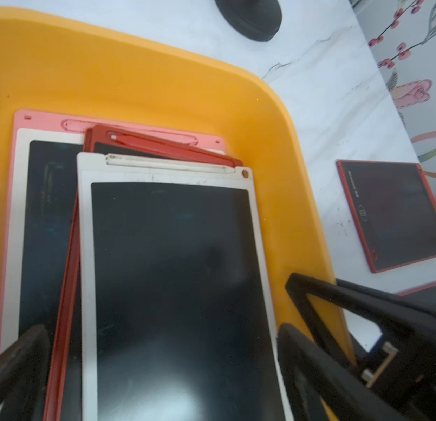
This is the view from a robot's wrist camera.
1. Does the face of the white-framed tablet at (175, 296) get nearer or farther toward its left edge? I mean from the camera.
Nearer
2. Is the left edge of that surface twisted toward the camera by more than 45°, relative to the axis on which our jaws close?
No
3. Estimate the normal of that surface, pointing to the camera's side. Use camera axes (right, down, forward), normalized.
[0.56, -0.23, -0.80]
